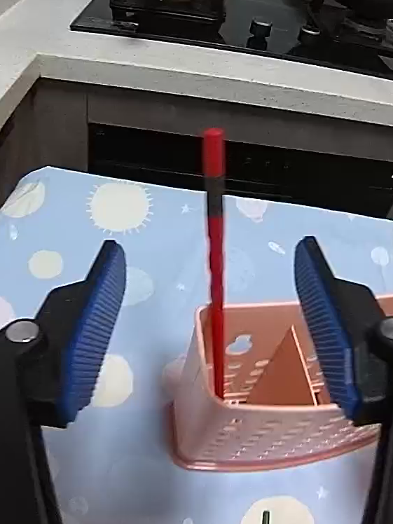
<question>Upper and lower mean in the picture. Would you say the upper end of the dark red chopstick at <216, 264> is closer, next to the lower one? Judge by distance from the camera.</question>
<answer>Yes</answer>
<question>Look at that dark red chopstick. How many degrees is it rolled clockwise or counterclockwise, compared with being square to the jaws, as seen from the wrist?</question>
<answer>2° counterclockwise</answer>
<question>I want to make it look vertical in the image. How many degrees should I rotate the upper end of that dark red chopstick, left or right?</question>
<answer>Turn it 1° right</answer>
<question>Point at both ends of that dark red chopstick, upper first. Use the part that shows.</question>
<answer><213, 128> and <218, 398></answer>
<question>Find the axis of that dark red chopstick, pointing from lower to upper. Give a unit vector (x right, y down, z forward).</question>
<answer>[-0.04, -0.84, -0.54]</answer>
